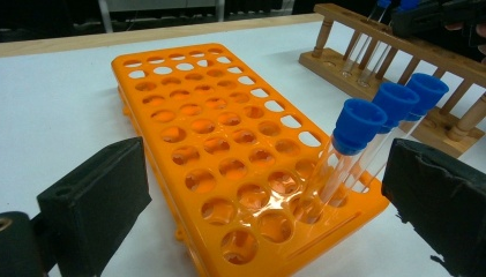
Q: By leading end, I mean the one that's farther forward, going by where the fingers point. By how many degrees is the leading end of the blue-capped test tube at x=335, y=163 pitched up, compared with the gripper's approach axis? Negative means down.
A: -59
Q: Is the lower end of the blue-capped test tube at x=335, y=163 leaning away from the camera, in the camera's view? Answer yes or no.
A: yes
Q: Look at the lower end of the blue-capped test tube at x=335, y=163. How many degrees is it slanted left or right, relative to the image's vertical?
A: left by 30 degrees
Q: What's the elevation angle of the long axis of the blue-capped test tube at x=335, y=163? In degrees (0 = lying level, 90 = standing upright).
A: 84 degrees
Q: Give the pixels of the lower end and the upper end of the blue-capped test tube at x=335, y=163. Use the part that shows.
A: x=302, y=221 and x=370, y=102
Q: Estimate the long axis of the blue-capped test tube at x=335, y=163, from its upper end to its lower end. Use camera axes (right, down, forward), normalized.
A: x=-0.07, y=0.66, z=0.75
